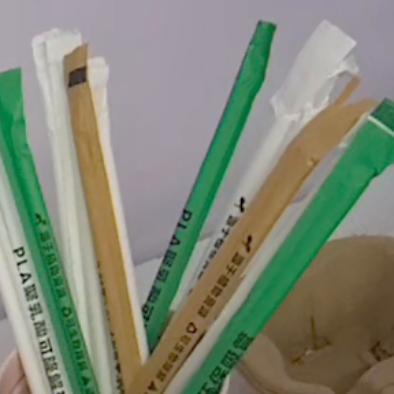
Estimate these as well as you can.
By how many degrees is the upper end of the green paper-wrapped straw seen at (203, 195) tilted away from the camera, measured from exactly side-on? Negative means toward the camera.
-11
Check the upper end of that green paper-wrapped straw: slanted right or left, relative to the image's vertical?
Right
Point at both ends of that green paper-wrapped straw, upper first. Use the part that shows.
(272, 22) and (141, 346)
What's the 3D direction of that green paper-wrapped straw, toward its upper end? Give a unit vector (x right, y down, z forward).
[0.34, -0.92, -0.20]
